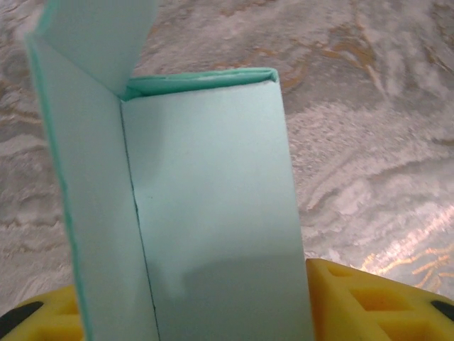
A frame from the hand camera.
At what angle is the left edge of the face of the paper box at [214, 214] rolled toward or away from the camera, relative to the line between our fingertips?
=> 3° toward
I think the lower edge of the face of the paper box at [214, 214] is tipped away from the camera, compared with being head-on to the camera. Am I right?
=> yep
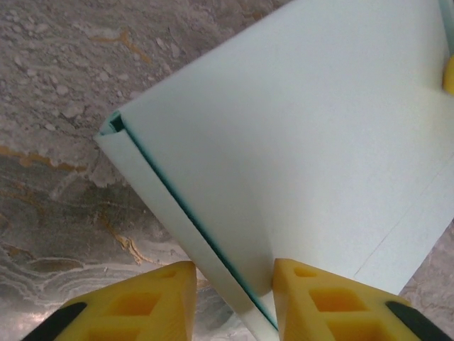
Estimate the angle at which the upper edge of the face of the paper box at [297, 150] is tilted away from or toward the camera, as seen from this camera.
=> 1° toward
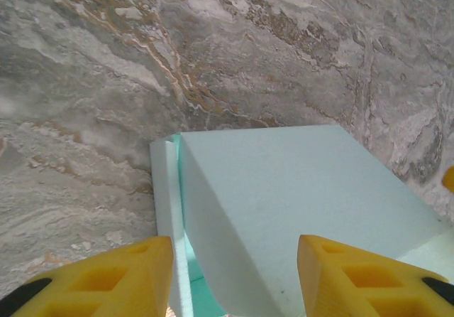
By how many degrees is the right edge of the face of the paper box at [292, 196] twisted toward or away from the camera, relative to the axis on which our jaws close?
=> 19° away
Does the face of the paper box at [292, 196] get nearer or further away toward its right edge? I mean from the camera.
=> further away
